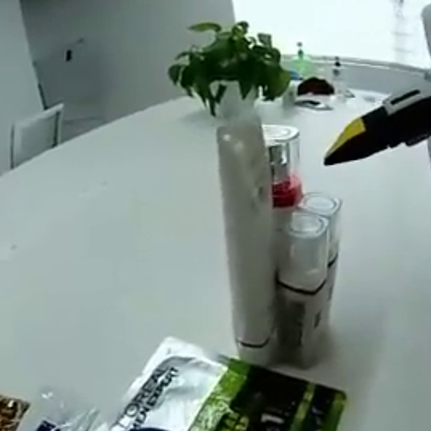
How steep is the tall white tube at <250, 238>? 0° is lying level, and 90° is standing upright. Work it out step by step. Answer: Ends: lower <256, 363>; upper <239, 115>
Axis, upper to lower (right, down, forward): x=0.11, y=0.89, z=0.44
Up: x=-0.11, y=-0.88, z=-0.46
Result: 89 degrees
